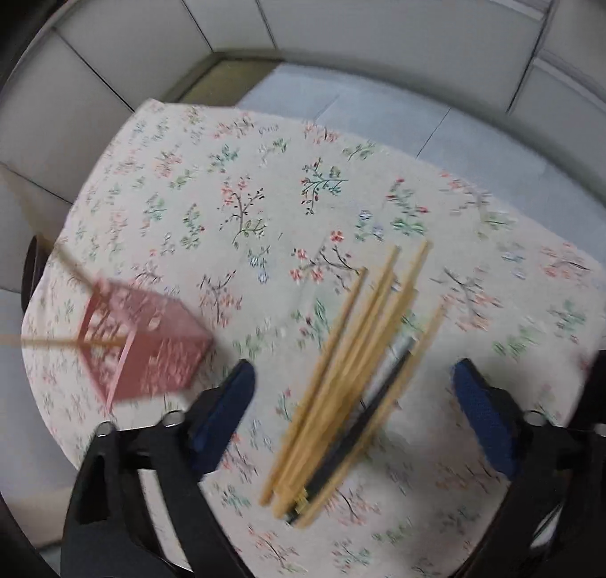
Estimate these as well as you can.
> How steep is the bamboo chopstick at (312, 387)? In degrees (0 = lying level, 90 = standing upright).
1°
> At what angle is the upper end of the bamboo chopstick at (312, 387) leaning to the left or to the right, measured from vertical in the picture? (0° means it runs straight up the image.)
24° right
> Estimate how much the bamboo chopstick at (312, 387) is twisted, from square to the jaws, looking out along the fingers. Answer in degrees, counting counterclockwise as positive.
-25
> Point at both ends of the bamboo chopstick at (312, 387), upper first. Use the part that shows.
(365, 268) and (261, 504)
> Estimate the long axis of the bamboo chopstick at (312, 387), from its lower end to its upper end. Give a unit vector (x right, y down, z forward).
[0.42, -0.91, 0.05]
